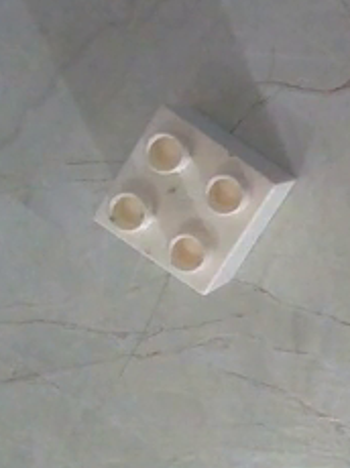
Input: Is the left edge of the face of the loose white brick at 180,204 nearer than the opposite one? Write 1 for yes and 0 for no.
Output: 0
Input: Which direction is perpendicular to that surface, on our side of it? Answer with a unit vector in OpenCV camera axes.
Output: x=-0.37, y=0.11, z=-0.92
